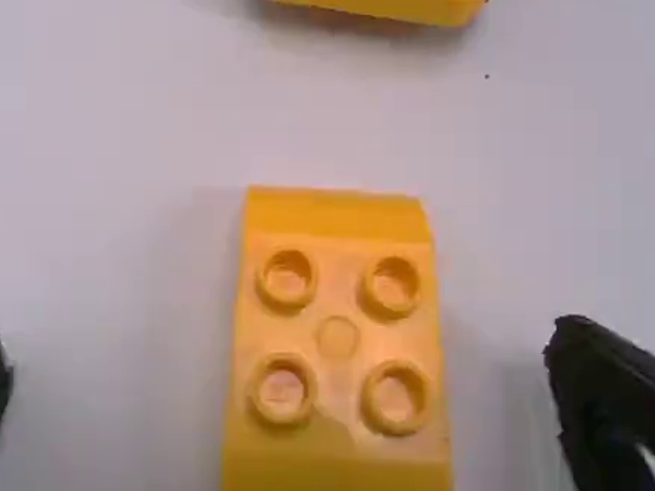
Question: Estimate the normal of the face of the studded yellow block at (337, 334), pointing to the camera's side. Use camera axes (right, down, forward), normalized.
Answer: (0.10, -0.32, -0.94)

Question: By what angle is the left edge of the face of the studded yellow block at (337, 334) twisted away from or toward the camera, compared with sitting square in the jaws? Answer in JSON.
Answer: {"direction": "toward", "degrees": 2}

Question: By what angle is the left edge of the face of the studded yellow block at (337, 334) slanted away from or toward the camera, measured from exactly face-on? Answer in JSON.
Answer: {"direction": "toward", "degrees": 7}

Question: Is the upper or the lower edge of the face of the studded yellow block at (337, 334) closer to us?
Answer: the lower edge

